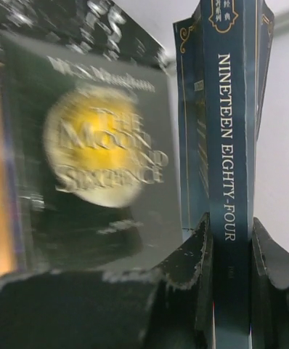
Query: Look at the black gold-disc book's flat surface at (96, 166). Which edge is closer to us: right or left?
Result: the left edge
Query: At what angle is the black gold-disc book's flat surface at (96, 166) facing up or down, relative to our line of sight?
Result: up by 1°
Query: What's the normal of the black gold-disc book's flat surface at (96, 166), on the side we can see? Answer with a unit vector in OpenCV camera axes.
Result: x=0.53, y=0.00, z=-0.85
